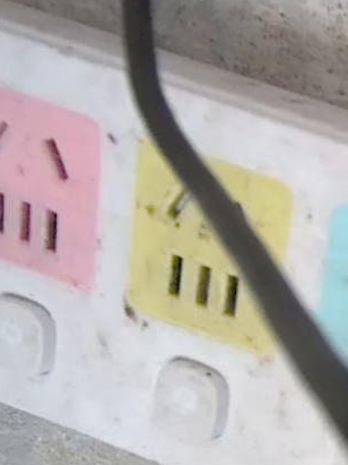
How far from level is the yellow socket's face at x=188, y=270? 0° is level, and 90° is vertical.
0 deg
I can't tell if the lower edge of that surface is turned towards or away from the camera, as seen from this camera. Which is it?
away from the camera
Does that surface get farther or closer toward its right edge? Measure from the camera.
closer
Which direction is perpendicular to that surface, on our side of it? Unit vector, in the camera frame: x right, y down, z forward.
x=-0.64, y=0.13, z=-0.76
